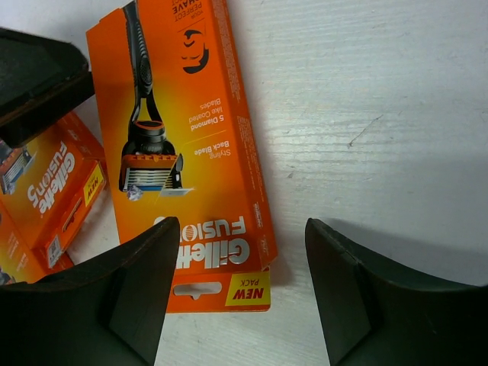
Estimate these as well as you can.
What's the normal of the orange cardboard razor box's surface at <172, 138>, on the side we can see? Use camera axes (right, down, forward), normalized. x=-0.43, y=0.03, z=-0.90
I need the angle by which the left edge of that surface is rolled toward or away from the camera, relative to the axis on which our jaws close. 26 degrees away
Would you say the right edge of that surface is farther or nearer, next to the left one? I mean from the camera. Nearer
